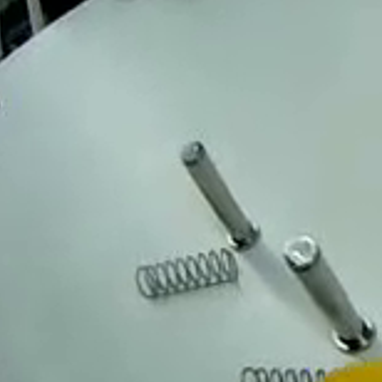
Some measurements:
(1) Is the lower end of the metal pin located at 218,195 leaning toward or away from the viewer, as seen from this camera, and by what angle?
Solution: 39 deg away from the viewer
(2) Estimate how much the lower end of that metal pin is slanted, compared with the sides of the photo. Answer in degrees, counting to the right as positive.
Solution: 32
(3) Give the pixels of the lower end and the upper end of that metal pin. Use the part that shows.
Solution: 251,245 and 187,145
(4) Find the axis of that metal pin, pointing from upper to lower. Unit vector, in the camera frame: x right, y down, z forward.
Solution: x=0.46, y=0.66, z=0.59
